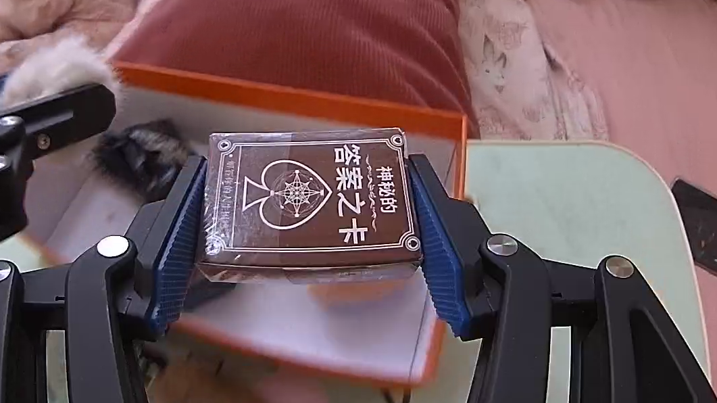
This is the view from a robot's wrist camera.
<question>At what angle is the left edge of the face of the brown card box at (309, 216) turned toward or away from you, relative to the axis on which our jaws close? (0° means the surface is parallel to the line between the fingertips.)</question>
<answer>Away from me by 4 degrees.</answer>
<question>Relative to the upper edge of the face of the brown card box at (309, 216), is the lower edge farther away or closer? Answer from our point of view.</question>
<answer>Closer.</answer>
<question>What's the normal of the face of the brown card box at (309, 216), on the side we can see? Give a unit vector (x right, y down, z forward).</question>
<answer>x=0.04, y=-0.40, z=-0.92</answer>
